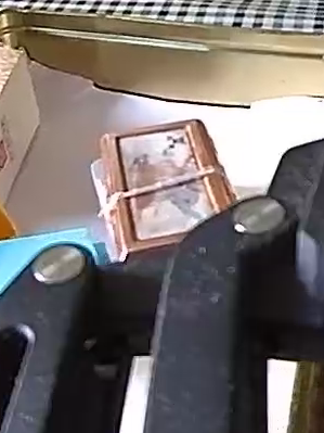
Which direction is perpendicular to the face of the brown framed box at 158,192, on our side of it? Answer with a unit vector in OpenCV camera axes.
[-0.17, -0.75, -0.64]

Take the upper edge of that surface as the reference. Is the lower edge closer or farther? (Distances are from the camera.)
closer

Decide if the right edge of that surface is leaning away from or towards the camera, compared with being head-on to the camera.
towards the camera

